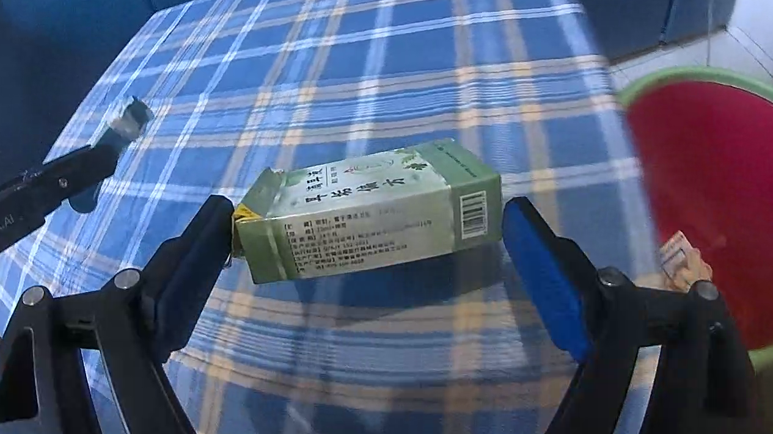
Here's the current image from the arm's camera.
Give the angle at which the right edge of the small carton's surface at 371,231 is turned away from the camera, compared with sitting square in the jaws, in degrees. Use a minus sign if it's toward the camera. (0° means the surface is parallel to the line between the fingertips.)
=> 5
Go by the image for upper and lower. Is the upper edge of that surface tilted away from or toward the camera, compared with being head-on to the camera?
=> Toward.
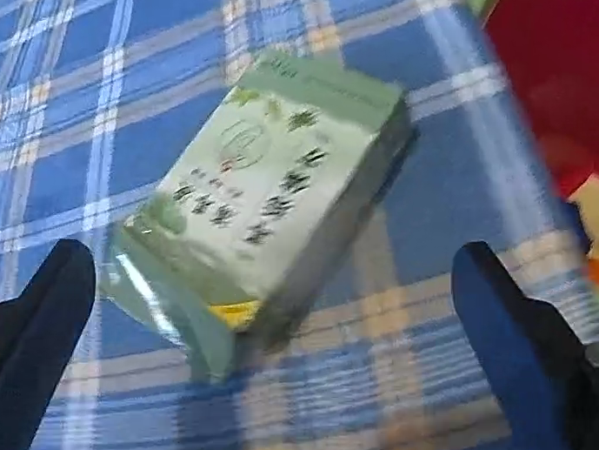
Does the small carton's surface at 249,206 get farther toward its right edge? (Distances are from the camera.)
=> No.
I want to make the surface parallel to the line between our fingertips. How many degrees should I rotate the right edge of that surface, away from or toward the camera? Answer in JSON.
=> {"turn": "away", "degrees": 21}
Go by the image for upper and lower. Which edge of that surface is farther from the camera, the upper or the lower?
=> Upper.
